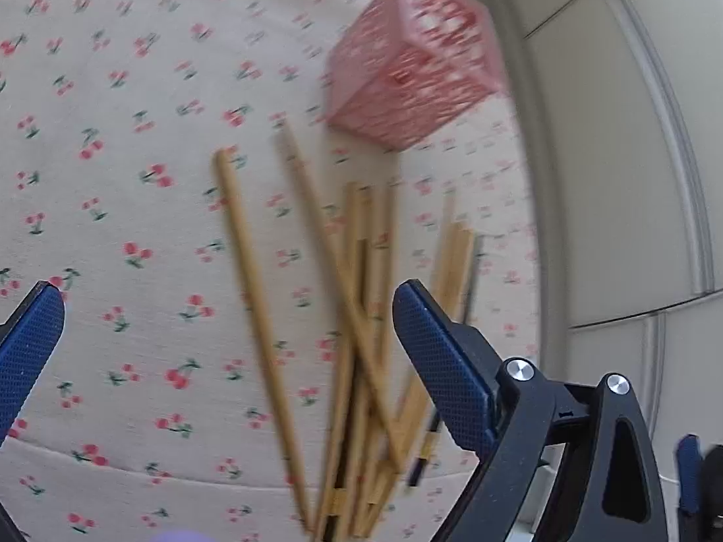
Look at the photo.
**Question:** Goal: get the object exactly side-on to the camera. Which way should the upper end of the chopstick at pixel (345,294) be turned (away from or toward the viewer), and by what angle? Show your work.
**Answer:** Ends: upper (281,123); lower (399,464)
Axis, lower to upper (right, down, forward): (-0.35, -0.94, -0.05)
Result: turn it away from the viewer by 6 degrees

